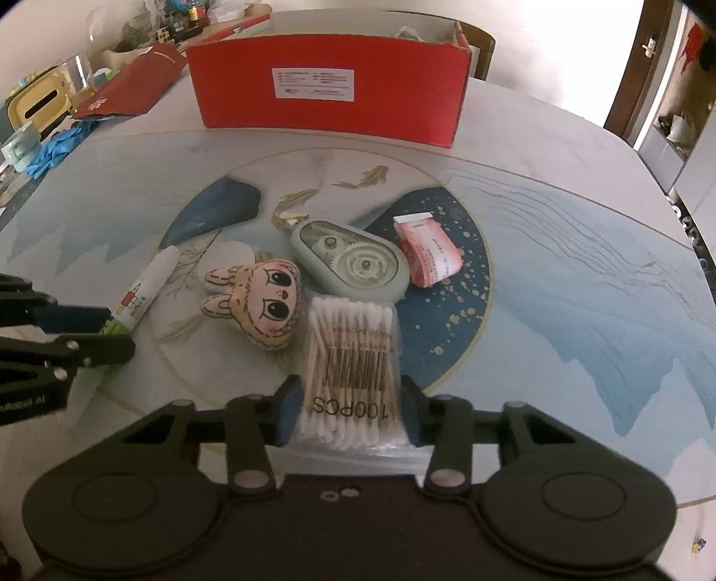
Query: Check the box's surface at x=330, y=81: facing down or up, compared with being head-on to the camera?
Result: down
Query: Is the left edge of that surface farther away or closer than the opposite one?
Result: farther away
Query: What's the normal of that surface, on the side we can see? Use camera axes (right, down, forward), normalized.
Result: [-0.22, 0.84, -0.50]
